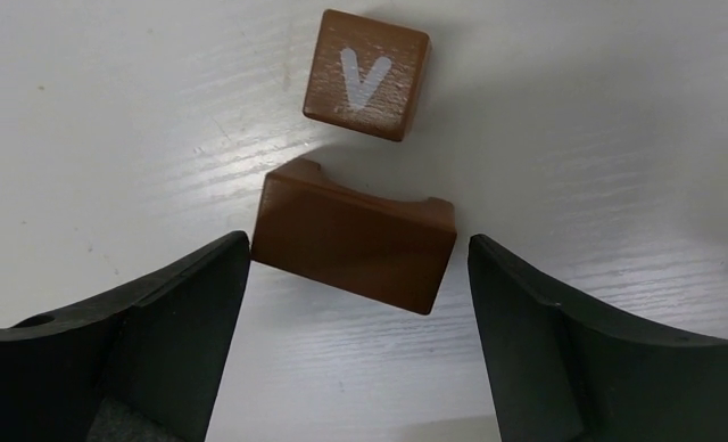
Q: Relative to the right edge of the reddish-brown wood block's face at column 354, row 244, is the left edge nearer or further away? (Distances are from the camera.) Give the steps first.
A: Normal (right, down, forward): [-0.18, 0.30, -0.94]
Result: Further away
